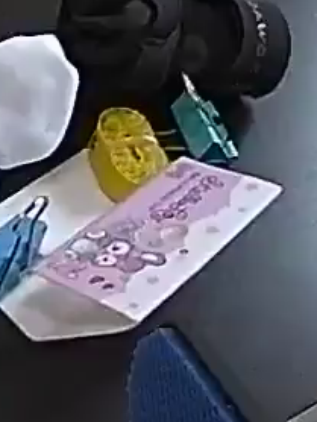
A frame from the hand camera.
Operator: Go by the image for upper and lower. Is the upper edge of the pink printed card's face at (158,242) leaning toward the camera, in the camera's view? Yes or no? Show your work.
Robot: Normal (right, down, forward): x=-0.09, y=-0.84, z=-0.54
Result: No
